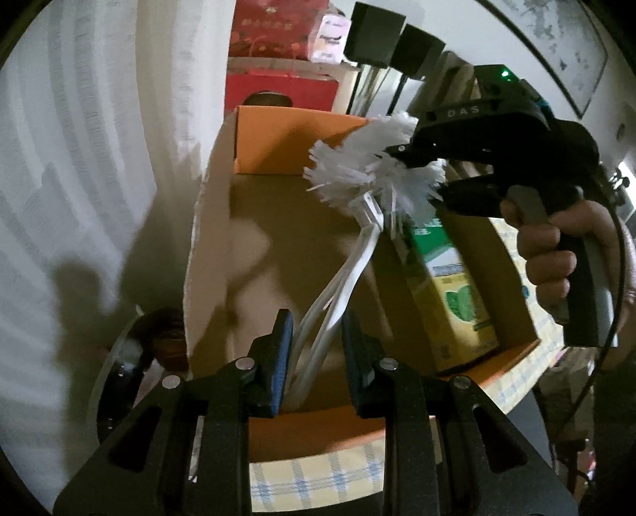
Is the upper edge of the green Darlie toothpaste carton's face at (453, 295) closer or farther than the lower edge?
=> Farther.
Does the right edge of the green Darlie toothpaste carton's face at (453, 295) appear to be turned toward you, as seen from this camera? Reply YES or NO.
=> NO
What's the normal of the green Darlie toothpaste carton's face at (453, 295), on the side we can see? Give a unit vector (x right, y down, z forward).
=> x=0.16, y=-0.56, z=-0.81
